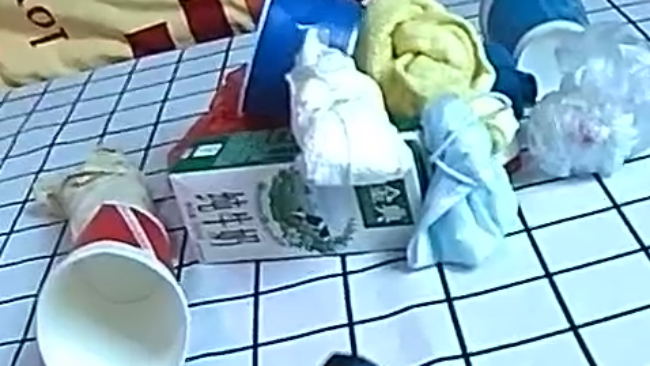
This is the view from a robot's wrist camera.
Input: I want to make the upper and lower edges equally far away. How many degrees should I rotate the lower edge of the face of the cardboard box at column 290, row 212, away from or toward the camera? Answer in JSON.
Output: {"turn": "toward", "degrees": 33}
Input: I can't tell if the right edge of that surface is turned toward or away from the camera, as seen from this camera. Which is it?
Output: Toward
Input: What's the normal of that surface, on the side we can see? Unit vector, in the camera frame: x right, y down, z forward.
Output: (-0.21, 0.50, -0.84)
